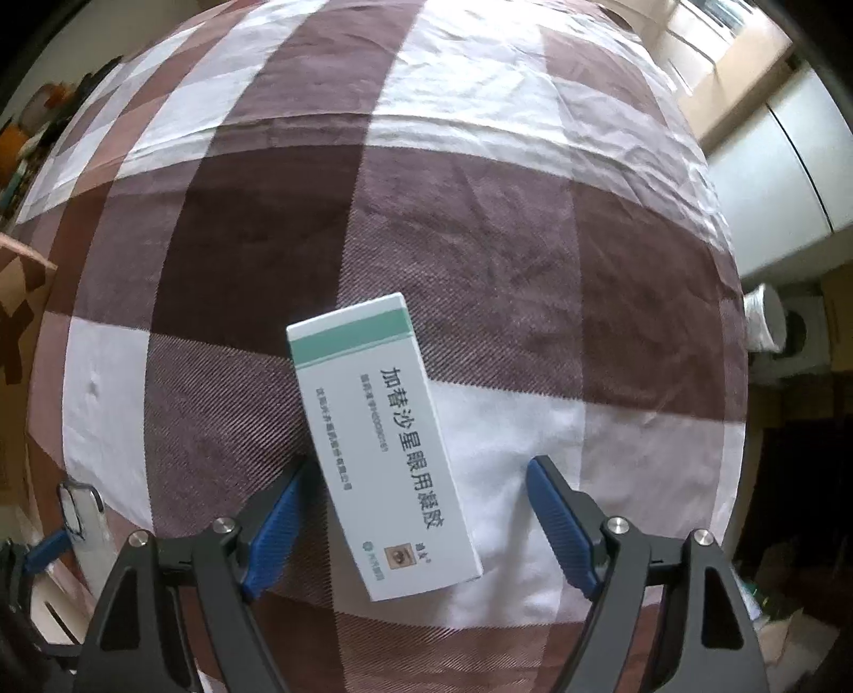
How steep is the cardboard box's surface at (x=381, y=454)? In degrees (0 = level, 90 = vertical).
3°
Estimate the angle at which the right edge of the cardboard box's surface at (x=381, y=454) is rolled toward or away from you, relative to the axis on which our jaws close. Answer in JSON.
{"direction": "away", "degrees": 1}
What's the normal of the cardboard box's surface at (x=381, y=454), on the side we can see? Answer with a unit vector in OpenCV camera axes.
(0.04, -0.20, -0.98)
